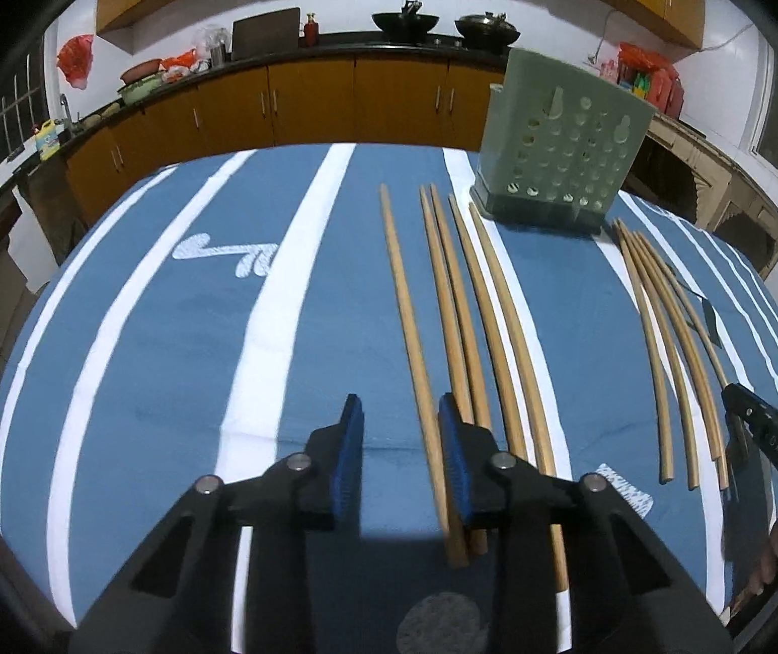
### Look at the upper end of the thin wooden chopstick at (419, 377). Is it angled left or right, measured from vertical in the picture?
Left.

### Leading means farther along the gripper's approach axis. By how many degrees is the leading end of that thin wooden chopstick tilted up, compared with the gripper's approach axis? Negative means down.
38

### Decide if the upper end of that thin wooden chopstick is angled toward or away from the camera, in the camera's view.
Away.

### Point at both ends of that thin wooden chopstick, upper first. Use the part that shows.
(380, 184) and (455, 567)

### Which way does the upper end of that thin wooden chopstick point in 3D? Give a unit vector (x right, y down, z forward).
[-0.12, -0.79, 0.60]

